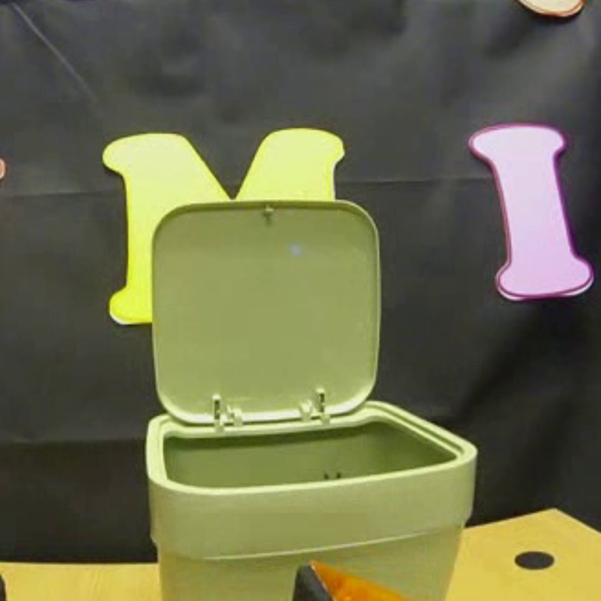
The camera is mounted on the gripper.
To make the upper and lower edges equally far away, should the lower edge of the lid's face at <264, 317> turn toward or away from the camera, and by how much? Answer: Turn it 8° toward the camera.
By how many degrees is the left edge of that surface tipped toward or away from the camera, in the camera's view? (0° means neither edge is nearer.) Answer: 10° toward the camera.
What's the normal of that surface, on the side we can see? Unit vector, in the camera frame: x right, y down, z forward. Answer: [0.23, 0.10, -0.97]
